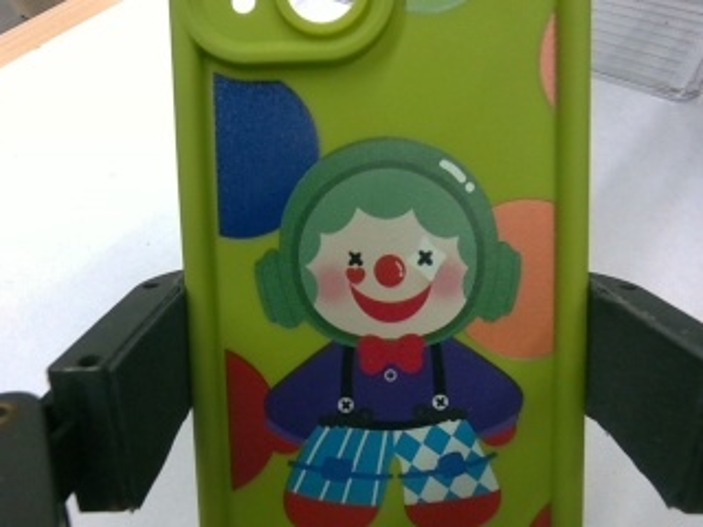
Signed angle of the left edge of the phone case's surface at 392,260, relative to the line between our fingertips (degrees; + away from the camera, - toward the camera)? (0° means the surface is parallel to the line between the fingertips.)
1

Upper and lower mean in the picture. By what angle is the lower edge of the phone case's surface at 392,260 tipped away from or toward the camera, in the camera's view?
Away by 5°

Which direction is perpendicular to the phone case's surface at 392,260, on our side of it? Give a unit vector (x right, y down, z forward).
[0.01, 0.10, -1.00]

